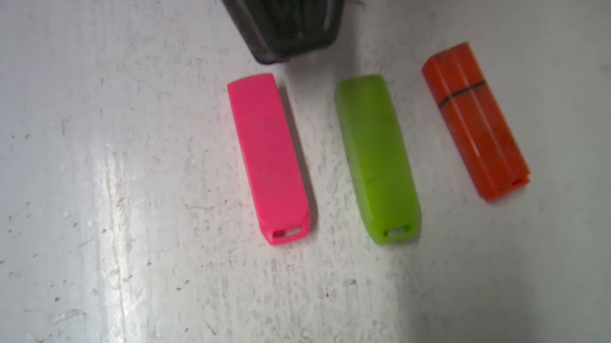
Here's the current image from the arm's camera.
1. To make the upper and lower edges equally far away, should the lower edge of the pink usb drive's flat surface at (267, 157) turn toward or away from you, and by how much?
turn it away from me by 23°
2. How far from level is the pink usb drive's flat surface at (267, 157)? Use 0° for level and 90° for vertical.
2°
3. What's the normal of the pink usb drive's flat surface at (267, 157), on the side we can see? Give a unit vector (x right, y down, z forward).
(0.15, -0.34, -0.93)
